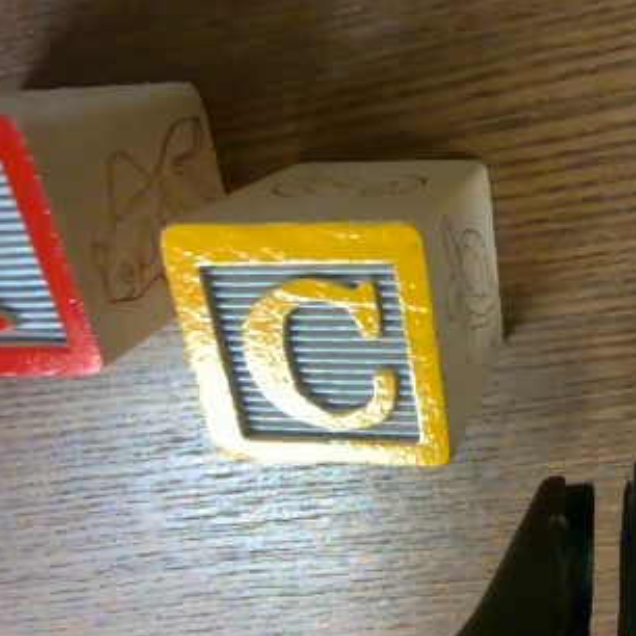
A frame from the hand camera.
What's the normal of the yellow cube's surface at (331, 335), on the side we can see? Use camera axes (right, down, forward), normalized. x=-0.43, y=0.41, z=-0.80
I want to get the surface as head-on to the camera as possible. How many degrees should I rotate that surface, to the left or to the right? Turn it right by 27°.
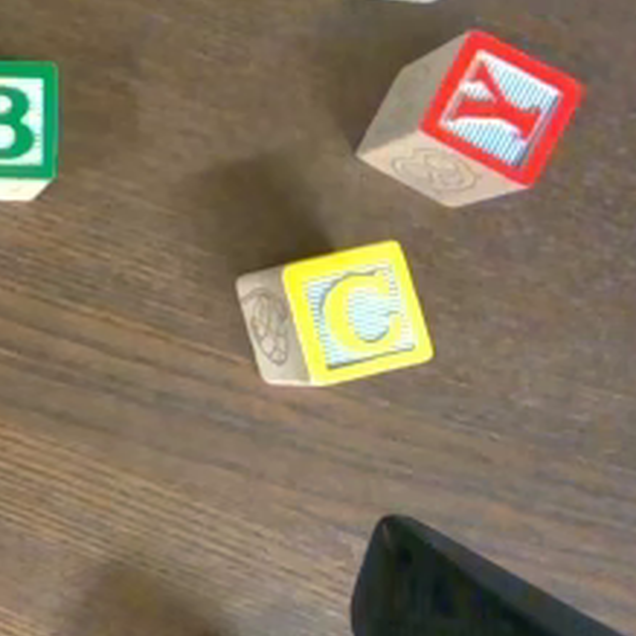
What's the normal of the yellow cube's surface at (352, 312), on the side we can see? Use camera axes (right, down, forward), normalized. x=0.41, y=-0.05, z=-0.91
